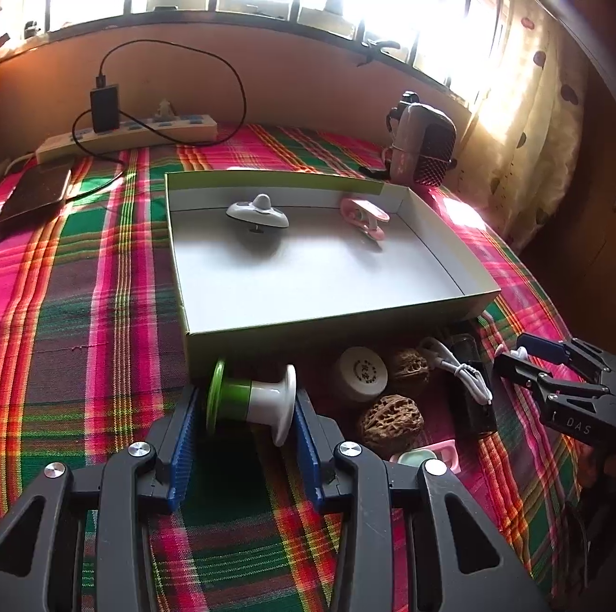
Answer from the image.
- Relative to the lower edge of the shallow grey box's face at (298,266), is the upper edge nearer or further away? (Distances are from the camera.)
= further away
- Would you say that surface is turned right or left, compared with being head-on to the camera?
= right
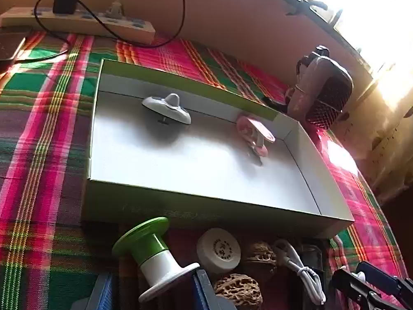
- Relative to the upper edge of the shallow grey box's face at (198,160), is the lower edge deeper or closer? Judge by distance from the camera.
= closer
